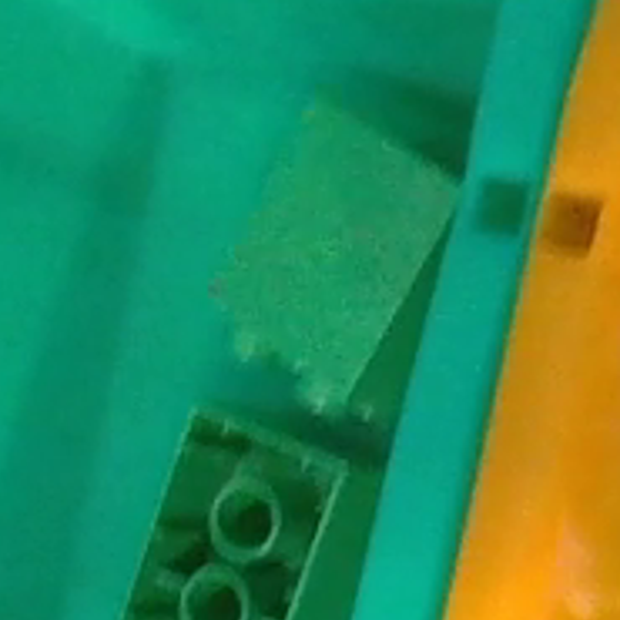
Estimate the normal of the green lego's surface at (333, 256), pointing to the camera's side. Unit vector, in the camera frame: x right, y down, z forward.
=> (-0.53, -0.18, -0.83)
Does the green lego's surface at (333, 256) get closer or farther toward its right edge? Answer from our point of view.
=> closer
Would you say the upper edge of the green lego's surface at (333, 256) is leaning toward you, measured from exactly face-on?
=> nope
